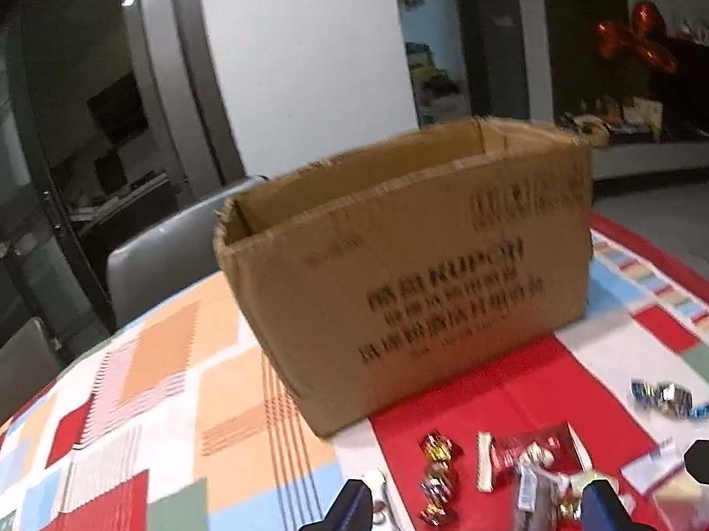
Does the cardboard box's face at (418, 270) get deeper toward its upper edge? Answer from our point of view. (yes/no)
No
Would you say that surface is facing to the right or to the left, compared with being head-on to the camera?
To the right
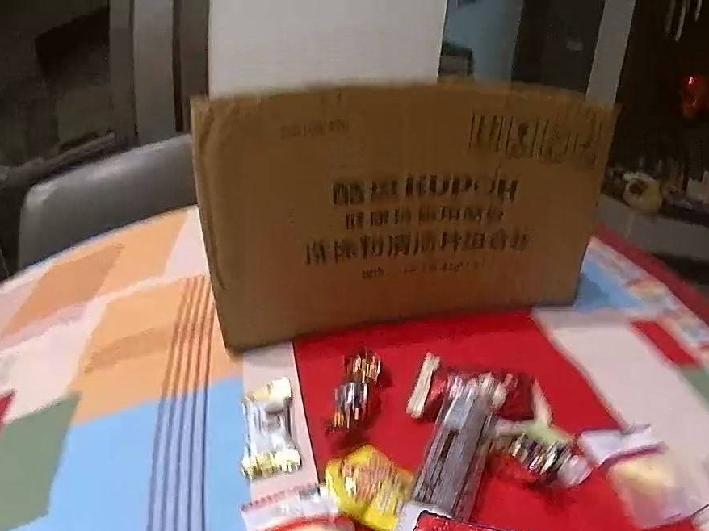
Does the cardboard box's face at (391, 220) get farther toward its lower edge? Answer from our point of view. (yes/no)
Yes
